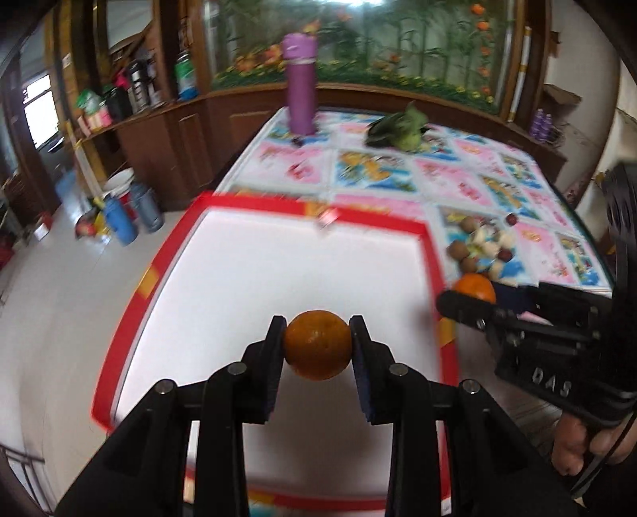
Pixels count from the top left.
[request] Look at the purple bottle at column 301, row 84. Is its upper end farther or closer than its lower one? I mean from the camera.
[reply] closer
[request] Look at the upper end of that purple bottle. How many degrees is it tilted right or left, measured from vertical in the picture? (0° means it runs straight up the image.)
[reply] 4 deg left
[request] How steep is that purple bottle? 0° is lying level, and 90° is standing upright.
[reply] 84 deg
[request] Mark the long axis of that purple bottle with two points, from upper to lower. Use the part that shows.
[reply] column 297, row 32 and column 305, row 137
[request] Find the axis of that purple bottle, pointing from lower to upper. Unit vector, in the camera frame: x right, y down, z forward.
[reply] [-0.04, -0.63, -0.78]
